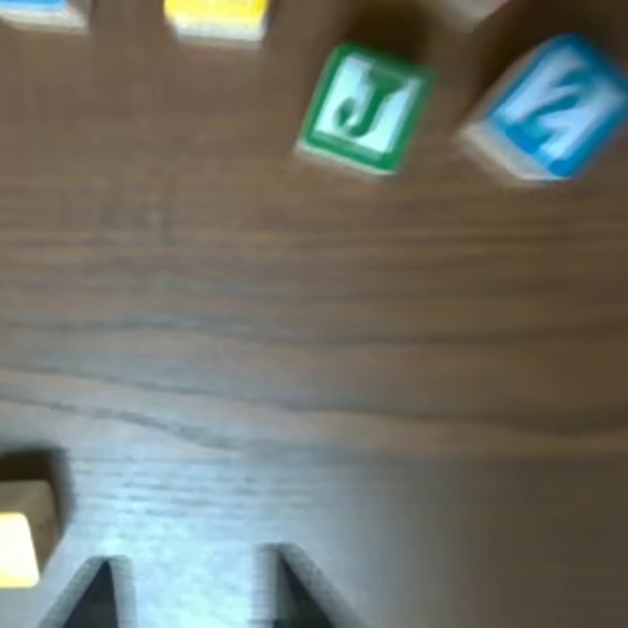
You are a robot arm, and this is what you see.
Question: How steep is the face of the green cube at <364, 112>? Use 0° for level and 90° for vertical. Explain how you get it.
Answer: Normal (right, down, forward): x=0.05, y=0.20, z=-0.98
Up: x=0.06, y=0.19, z=-0.98
Result: 1°

